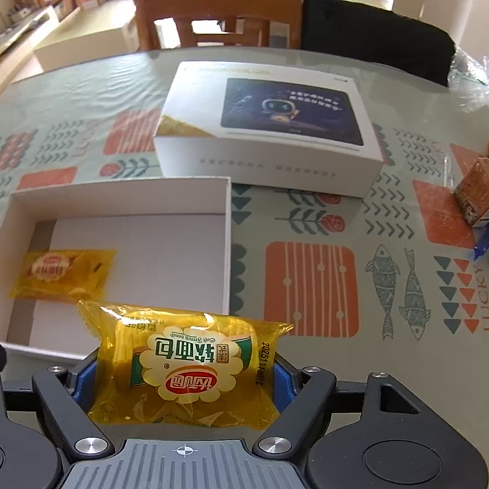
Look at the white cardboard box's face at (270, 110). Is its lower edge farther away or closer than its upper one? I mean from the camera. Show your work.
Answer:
Normal (right, down, forward): (0.05, -0.48, -0.88)
Result: Closer
